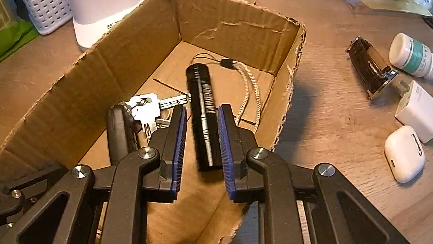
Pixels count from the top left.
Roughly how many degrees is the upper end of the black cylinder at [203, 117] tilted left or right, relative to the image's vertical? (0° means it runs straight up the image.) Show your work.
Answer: Ends: upper [196, 63]; lower [211, 170]
Result: 8 degrees left.
